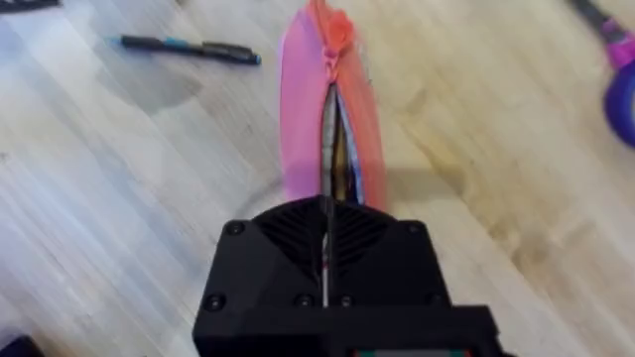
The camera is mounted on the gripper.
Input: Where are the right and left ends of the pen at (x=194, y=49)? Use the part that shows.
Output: (x=261, y=57) and (x=119, y=40)
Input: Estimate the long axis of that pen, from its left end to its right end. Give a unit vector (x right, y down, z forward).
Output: [0.99, 0.12, 0.00]
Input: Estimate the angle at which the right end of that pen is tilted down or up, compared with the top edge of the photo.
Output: Down by 7 degrees
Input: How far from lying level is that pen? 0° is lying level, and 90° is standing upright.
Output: 1 degree
